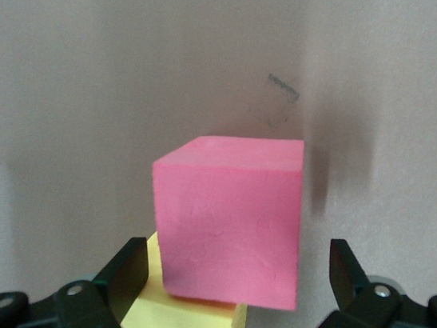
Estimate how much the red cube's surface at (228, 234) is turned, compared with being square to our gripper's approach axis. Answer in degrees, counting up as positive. -6
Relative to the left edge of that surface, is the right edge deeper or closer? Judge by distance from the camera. closer
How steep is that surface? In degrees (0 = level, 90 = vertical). 1°
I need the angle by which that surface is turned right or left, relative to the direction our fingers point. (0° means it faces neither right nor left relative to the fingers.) left by 8°
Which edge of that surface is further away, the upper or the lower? lower
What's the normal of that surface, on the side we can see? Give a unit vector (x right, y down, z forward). x=-0.25, y=0.27, z=-0.93
